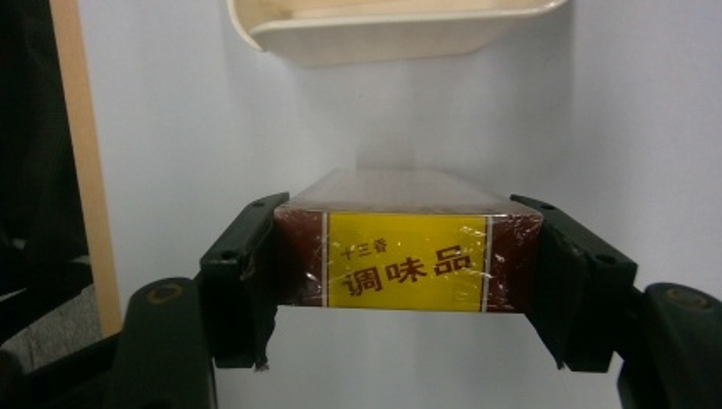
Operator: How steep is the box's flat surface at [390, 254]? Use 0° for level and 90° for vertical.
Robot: 3°.
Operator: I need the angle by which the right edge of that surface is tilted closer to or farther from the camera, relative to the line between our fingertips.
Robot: 2° closer.
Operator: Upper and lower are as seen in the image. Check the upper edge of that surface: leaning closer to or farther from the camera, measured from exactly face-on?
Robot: Closer.
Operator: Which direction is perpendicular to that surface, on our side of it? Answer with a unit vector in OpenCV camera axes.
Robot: x=-0.03, y=0.18, z=-0.98
